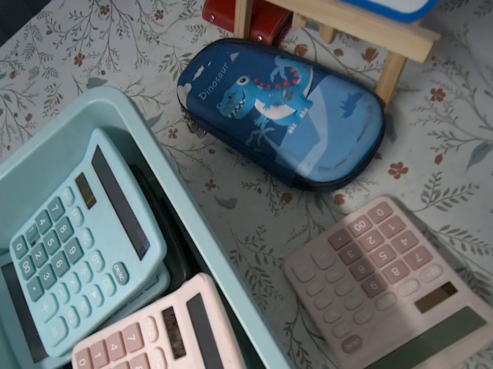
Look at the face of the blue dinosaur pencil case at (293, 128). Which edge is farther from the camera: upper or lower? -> upper
